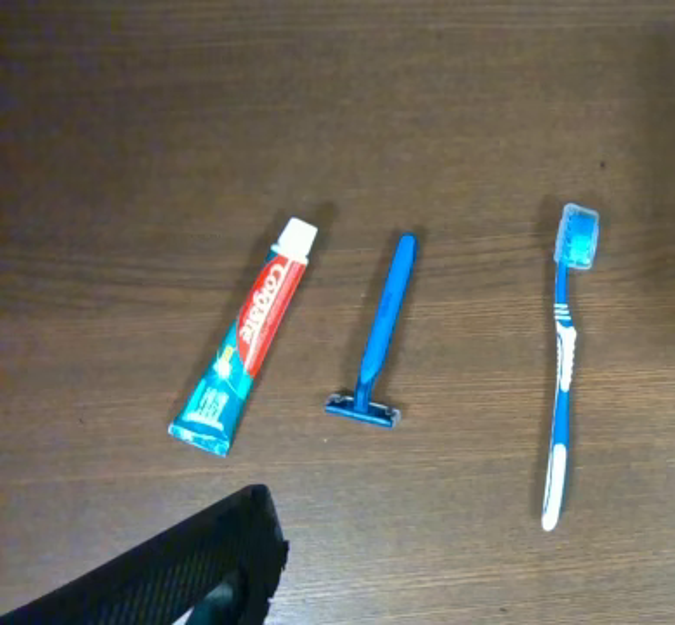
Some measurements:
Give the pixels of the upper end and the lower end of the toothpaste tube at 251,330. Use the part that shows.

305,222 and 193,447

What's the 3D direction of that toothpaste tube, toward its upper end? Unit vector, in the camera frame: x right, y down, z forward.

[0.42, -0.90, -0.09]

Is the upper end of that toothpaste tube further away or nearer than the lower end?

Nearer

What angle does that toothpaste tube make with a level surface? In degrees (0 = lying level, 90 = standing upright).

3 degrees

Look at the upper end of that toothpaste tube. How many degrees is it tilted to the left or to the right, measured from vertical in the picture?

26 degrees right

